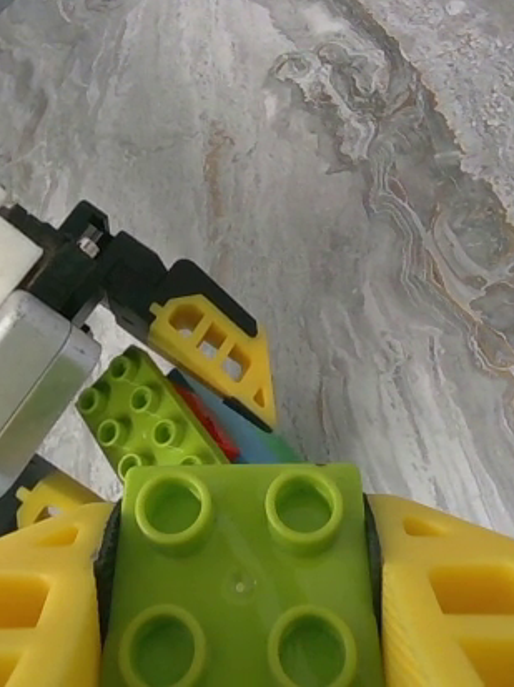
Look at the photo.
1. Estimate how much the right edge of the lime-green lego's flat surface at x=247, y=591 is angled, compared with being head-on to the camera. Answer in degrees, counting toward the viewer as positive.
4
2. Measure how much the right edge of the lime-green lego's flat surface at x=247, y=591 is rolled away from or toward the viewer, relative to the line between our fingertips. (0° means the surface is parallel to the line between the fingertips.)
4 degrees toward
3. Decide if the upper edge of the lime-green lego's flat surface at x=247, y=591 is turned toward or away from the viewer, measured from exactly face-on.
Away
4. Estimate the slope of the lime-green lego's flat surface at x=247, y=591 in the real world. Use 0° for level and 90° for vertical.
27 degrees
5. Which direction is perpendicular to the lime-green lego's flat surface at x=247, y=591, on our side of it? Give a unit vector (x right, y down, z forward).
x=-0.05, y=-0.58, z=-0.82
